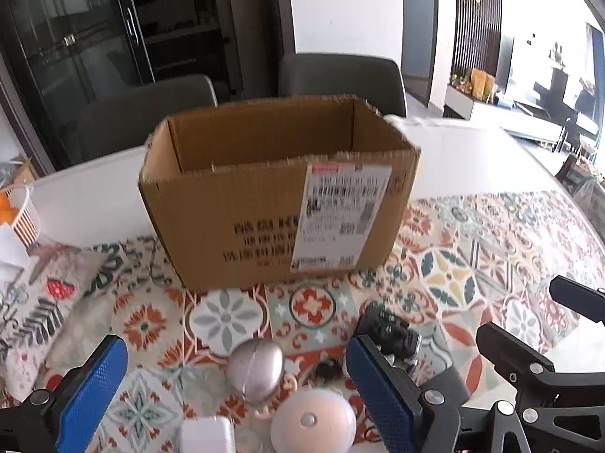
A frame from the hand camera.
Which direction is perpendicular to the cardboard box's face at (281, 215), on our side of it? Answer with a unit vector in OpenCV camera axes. (0.19, 0.69, -0.70)
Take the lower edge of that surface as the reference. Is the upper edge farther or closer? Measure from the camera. closer
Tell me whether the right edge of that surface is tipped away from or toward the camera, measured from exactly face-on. away
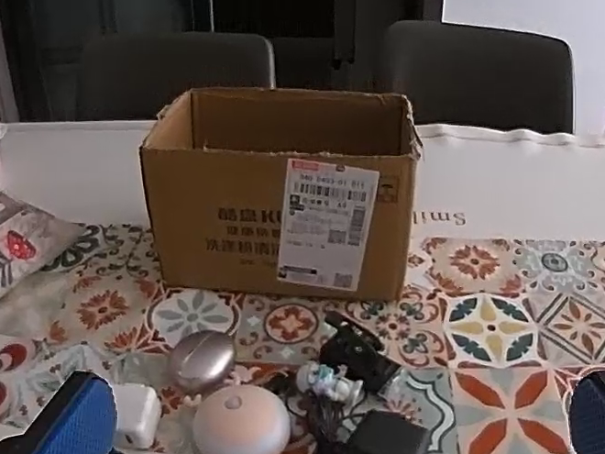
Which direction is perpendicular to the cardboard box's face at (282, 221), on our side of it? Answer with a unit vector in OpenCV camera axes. (-0.12, 0.56, -0.82)
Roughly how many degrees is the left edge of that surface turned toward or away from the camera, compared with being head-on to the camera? 11° away
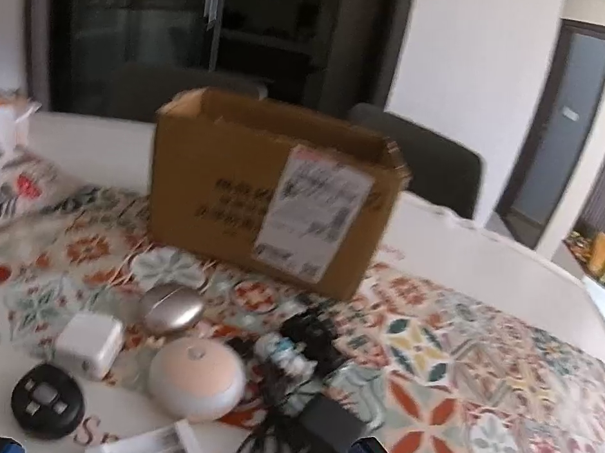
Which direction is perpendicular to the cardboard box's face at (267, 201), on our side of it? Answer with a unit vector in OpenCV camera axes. (-0.11, 0.45, -0.89)
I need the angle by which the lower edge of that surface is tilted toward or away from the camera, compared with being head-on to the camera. 24° away
